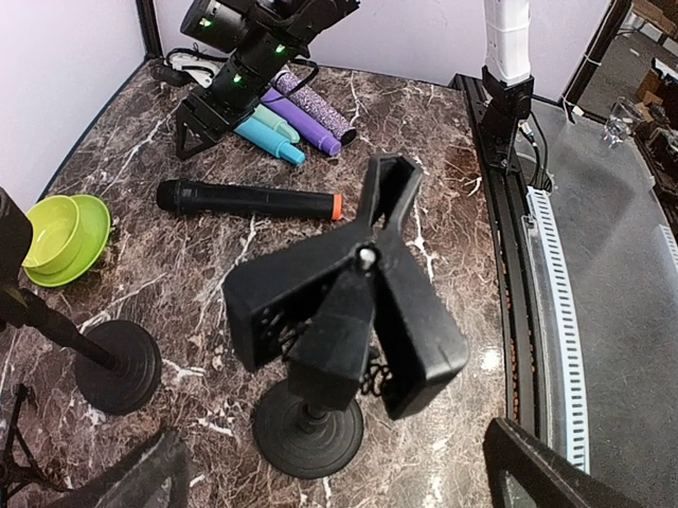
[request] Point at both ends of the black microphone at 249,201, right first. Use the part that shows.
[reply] 342,209 and 156,195
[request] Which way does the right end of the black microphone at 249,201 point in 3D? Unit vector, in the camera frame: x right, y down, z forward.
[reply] x=0.99, y=0.08, z=0.14
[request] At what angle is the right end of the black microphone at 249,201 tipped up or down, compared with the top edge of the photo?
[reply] Down by 5 degrees.
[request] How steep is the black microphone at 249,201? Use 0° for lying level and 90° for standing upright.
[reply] 4 degrees.
